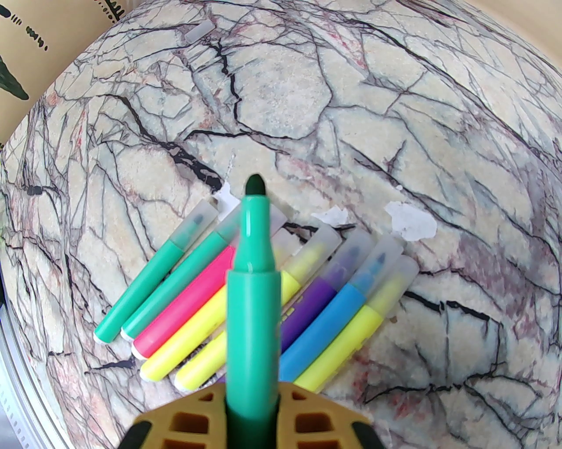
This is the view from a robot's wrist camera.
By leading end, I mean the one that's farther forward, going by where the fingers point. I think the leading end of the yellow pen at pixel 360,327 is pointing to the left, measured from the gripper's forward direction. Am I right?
no
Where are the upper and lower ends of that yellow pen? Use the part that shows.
413,259 and 301,389
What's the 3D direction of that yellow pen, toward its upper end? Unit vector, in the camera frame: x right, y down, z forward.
x=0.67, y=-0.72, z=0.18
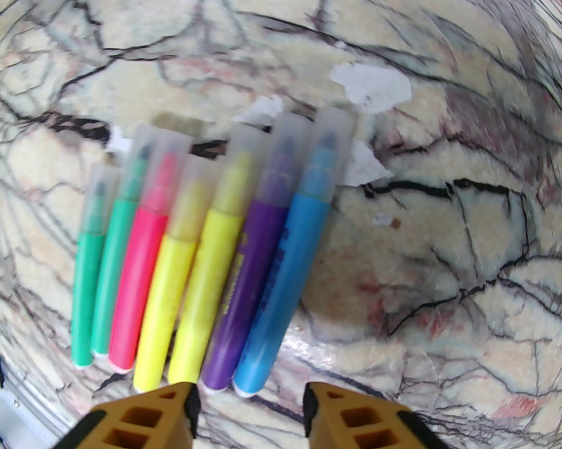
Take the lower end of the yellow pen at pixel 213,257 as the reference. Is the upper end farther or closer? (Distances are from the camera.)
closer
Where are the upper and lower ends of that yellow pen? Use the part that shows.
251,127 and 181,386
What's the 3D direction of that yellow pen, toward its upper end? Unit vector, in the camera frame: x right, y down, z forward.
x=0.29, y=-0.95, z=-0.09
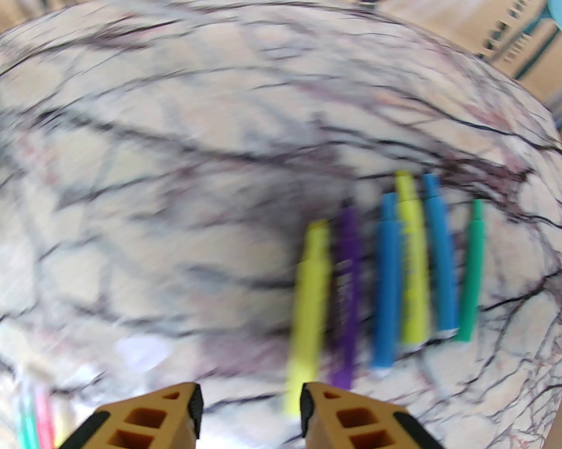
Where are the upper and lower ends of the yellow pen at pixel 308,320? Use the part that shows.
317,220 and 292,416
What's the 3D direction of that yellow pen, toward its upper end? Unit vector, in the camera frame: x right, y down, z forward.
x=0.11, y=-0.95, z=0.30
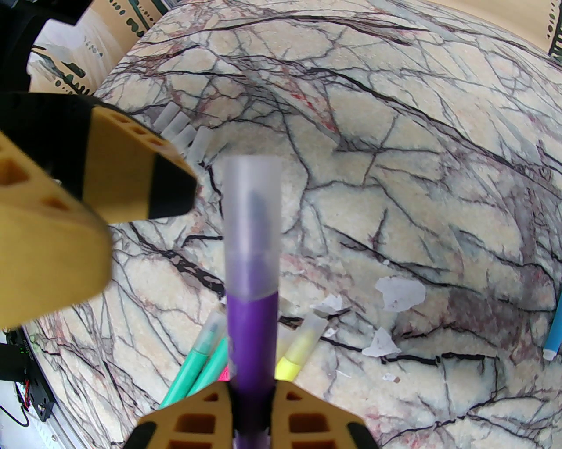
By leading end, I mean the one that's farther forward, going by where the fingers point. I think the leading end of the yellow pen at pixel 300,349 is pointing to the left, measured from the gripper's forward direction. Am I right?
no
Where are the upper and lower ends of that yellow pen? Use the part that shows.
320,316 and 279,380
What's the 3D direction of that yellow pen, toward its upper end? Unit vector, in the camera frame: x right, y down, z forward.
x=0.51, y=-0.78, z=0.35
